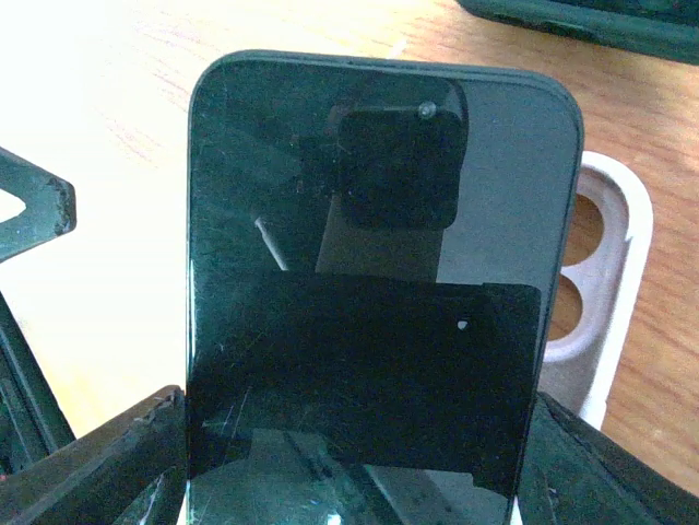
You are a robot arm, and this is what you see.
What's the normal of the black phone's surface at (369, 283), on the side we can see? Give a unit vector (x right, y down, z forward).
[-0.04, 0.17, -0.98]
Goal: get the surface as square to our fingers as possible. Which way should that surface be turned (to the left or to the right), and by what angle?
turn it 2 degrees right
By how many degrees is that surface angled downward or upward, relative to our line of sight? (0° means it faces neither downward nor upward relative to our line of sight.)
13 degrees down
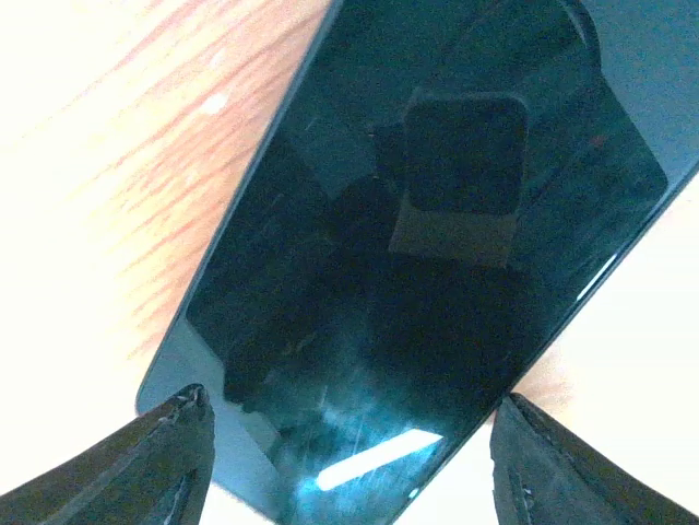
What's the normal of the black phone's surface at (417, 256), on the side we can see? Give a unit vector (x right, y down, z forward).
[-0.15, 0.25, -0.96]
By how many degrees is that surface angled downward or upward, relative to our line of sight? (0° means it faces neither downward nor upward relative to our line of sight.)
14 degrees down
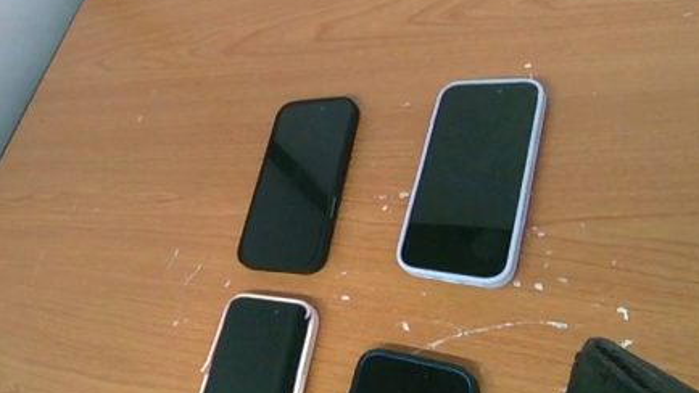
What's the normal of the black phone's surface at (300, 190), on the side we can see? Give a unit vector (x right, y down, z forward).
[-0.41, -0.44, -0.80]
